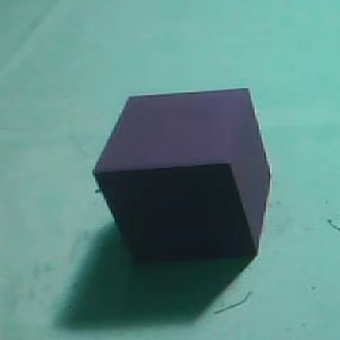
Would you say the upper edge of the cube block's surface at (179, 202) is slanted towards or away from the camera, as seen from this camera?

Towards the camera.

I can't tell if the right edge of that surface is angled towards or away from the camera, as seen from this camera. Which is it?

Towards the camera.

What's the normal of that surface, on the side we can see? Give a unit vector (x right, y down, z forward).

[-0.21, 0.67, -0.71]

